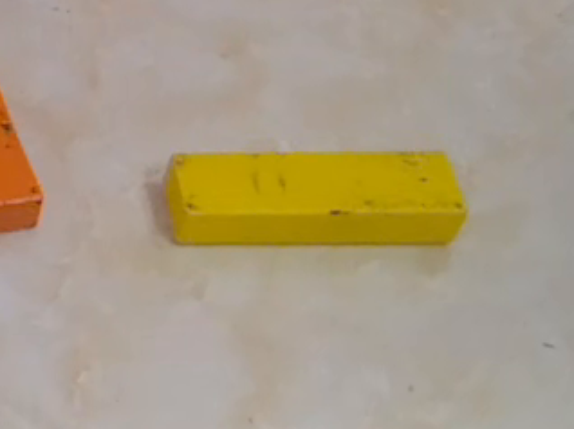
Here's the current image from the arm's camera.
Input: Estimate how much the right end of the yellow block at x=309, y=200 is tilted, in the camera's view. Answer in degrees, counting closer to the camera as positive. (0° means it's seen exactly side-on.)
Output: -22
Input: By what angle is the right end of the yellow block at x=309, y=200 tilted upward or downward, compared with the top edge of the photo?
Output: upward by 1 deg
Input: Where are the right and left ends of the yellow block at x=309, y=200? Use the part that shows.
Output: x=468, y=198 and x=166, y=201
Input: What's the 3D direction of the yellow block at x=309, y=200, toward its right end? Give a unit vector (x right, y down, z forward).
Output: [0.93, 0.02, 0.36]
